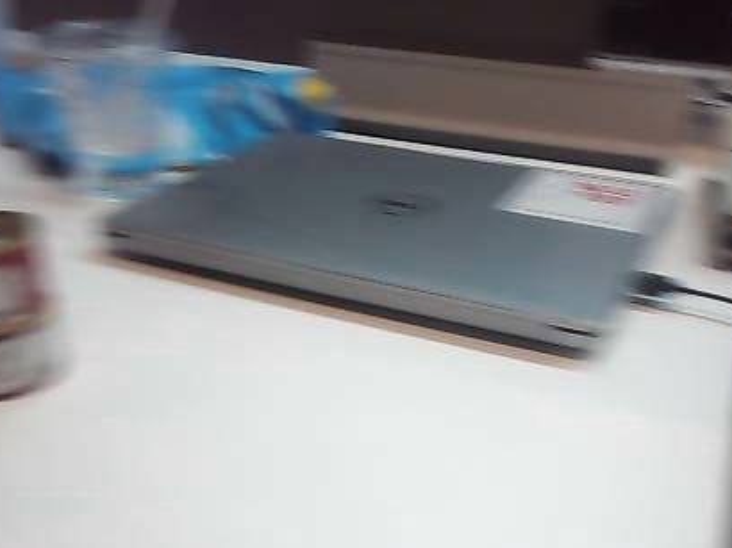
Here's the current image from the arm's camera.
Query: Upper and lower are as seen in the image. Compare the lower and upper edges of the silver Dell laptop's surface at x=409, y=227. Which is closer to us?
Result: lower
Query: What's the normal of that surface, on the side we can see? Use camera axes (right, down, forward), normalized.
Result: x=-0.01, y=-0.90, z=-0.43
